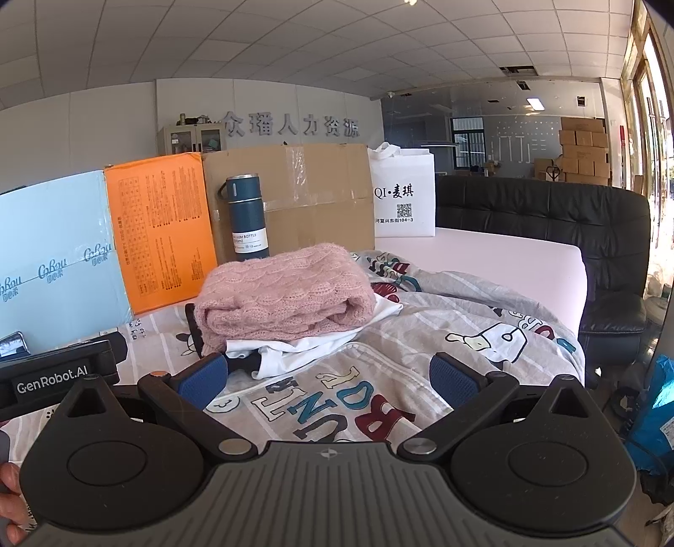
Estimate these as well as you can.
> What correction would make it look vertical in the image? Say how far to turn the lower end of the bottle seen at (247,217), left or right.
turn it left by 8 deg
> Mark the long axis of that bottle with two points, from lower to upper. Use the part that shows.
(253,260) and (241,175)
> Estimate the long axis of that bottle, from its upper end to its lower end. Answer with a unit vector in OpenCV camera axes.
[0.08, 0.95, 0.31]
